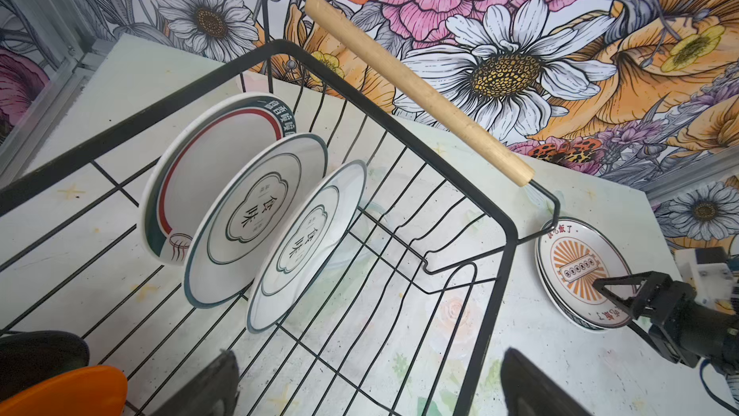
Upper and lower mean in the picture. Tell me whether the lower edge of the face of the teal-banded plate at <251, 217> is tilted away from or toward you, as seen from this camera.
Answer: Away.
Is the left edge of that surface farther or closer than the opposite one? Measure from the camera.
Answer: Closer.
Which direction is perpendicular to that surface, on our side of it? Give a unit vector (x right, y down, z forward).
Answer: (0.83, 0.54, -0.13)
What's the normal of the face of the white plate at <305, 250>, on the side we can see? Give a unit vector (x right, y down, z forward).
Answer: (0.84, 0.47, -0.26)
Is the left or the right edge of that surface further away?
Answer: Right.
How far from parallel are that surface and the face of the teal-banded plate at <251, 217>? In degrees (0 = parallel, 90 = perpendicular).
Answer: 8°.
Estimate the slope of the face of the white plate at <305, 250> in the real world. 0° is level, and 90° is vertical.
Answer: 75°.
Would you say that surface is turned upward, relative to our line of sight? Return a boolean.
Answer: False
